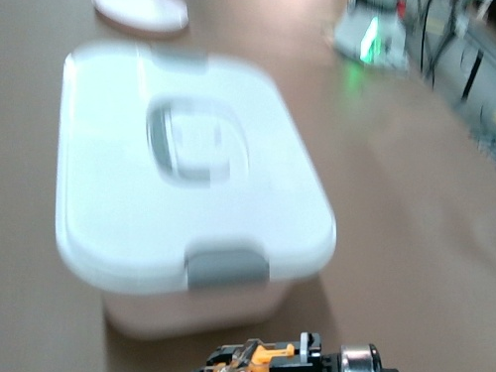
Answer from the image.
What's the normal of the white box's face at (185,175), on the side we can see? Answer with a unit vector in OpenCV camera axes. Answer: [0.19, -0.70, -0.69]
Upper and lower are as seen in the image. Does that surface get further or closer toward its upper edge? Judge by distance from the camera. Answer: further
